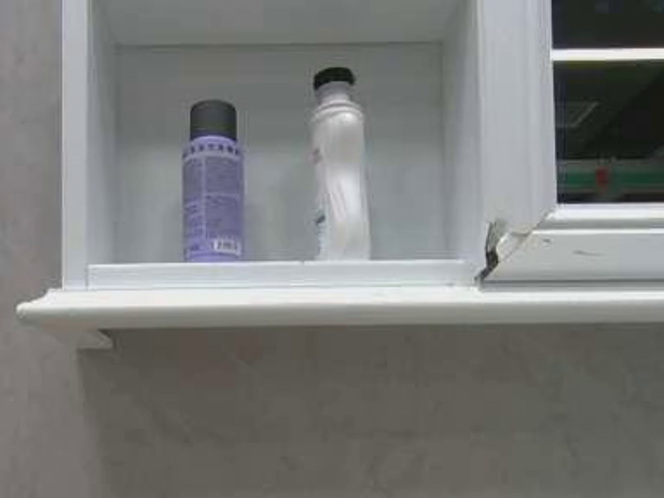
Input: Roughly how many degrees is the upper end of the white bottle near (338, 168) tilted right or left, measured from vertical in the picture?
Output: 4 degrees left.
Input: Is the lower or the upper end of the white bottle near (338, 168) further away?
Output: Upper.
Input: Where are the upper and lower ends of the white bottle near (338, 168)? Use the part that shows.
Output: (332, 67) and (344, 260)
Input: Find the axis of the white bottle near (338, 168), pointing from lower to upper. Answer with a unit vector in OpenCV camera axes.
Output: (-0.07, -0.95, 0.31)
